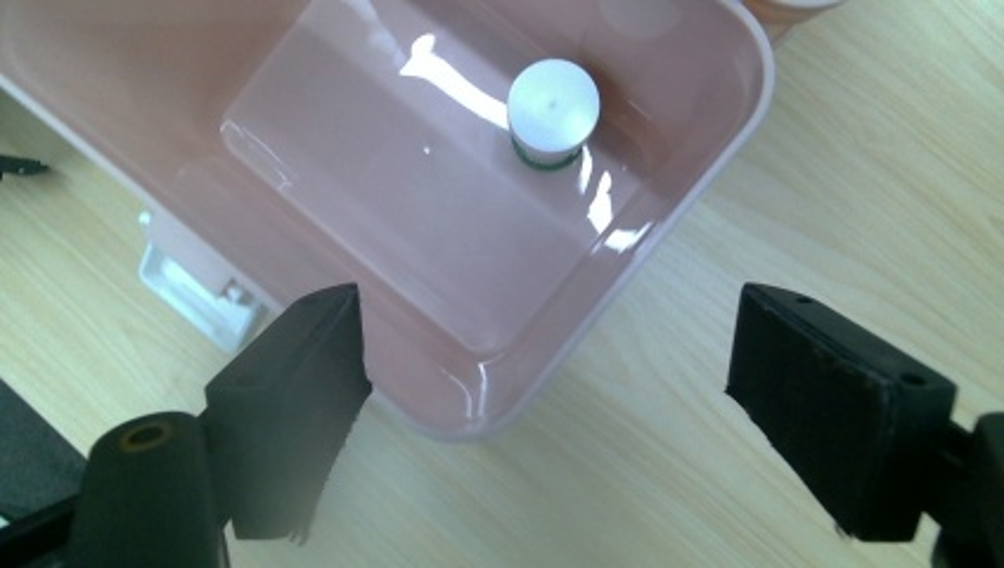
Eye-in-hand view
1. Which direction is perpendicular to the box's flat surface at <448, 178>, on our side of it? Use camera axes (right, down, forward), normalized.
[-0.04, 0.02, -1.00]
